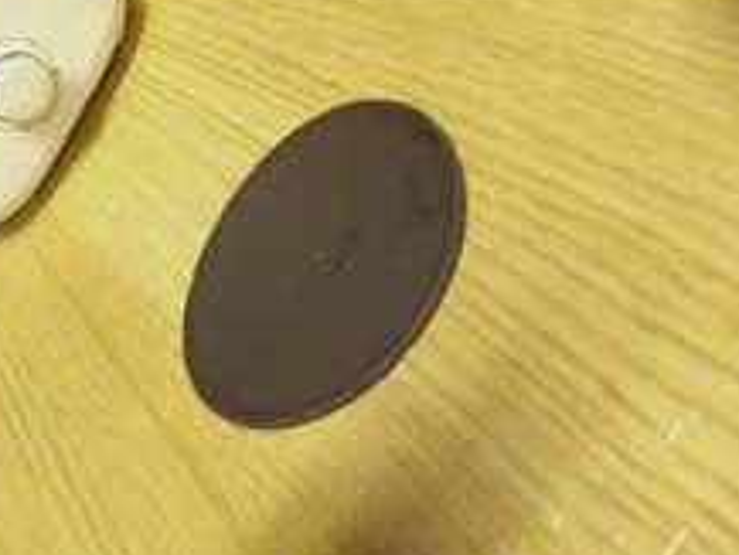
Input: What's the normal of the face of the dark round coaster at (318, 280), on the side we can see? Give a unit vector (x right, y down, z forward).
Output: x=-0.60, y=-0.38, z=-0.71
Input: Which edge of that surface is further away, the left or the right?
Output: left
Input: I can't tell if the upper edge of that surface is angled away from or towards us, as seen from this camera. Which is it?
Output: away
